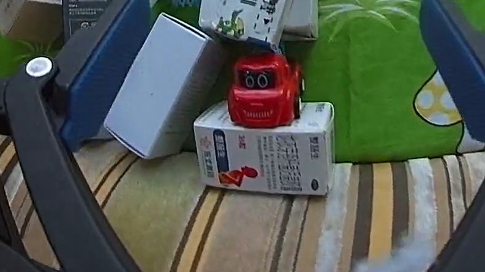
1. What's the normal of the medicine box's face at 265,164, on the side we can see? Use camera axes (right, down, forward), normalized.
(-0.30, 0.41, -0.86)
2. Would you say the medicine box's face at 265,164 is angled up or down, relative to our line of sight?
Down.
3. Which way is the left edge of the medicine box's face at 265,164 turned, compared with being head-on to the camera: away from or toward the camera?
Away.
